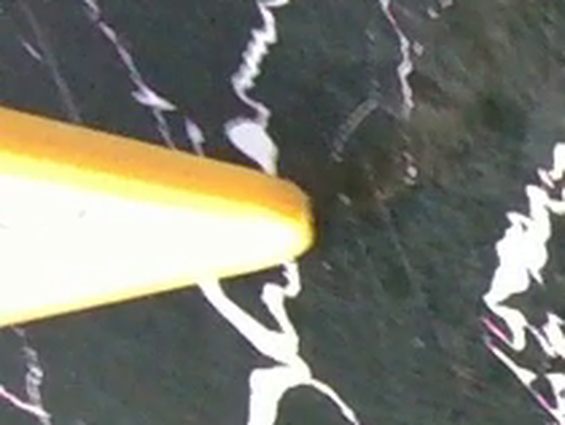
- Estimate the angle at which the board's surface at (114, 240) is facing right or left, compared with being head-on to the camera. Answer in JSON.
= {"direction": "none", "degrees": 0}
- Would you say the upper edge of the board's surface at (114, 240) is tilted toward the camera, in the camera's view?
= Yes
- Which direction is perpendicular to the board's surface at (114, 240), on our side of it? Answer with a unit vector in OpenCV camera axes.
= (0.02, 0.93, -0.36)
